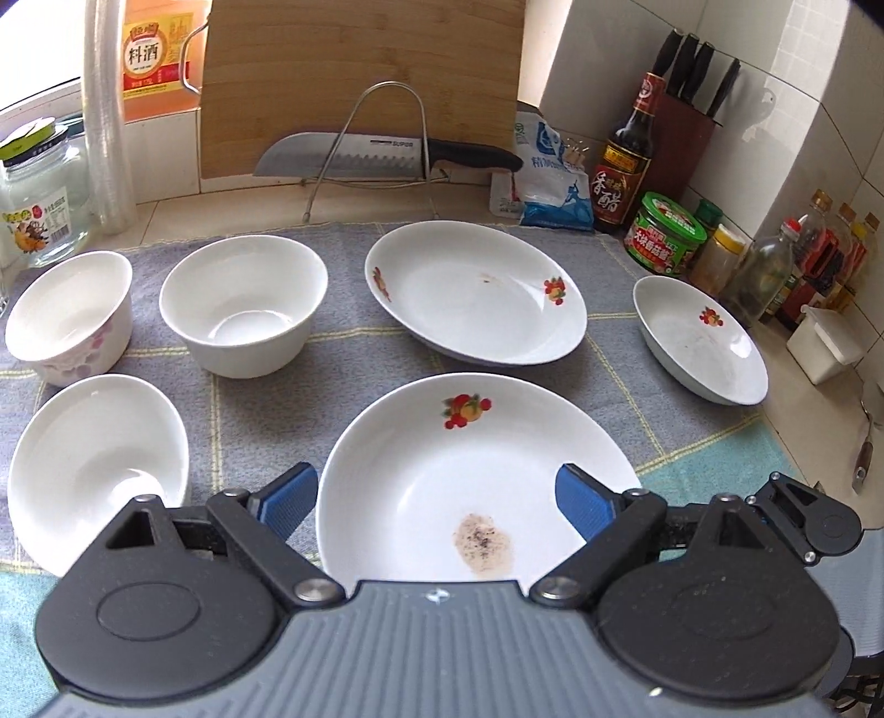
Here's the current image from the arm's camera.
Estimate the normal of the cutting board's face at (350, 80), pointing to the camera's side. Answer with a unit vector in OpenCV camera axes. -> [0.45, 0.46, -0.77]
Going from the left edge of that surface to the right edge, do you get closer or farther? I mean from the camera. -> farther
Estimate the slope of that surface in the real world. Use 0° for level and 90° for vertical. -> 71°
